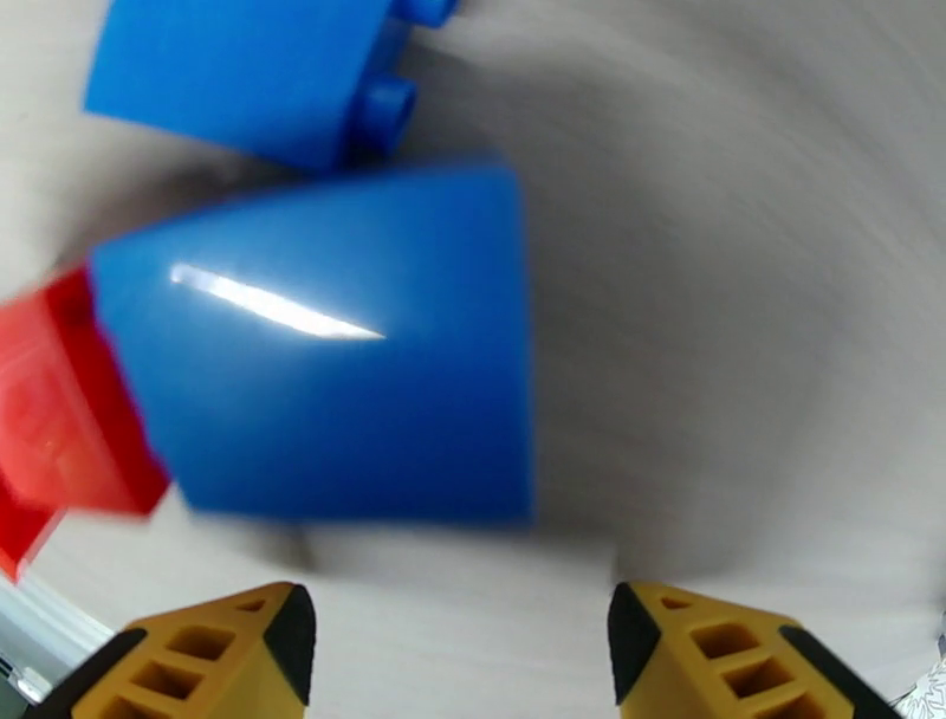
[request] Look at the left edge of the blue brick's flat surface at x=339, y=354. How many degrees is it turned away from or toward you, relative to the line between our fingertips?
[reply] 4 deg away from me
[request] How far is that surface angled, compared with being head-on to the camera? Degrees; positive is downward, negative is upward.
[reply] 27
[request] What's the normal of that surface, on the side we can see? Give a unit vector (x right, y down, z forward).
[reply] (-0.06, 0.44, -0.90)
